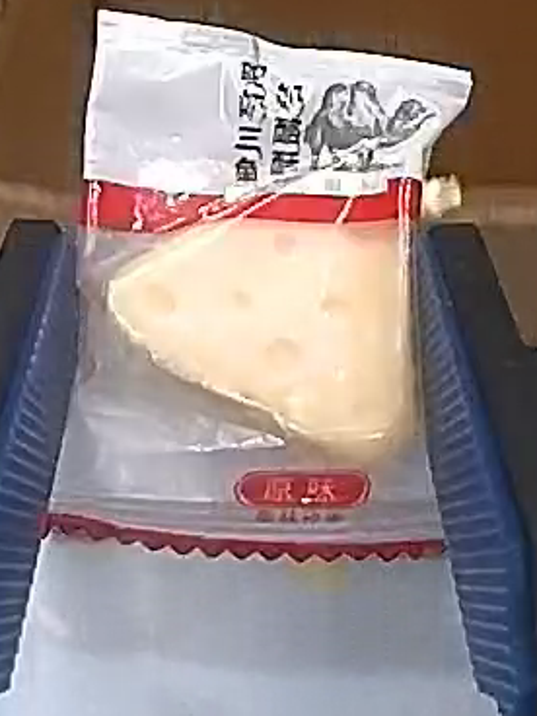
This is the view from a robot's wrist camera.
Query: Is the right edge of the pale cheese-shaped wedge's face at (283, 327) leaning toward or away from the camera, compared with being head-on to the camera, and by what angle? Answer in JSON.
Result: {"direction": "away", "degrees": 1}
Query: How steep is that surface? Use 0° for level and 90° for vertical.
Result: 18°
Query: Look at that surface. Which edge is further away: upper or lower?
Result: upper
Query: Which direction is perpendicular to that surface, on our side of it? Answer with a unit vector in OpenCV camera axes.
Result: x=0.00, y=-0.29, z=-0.96
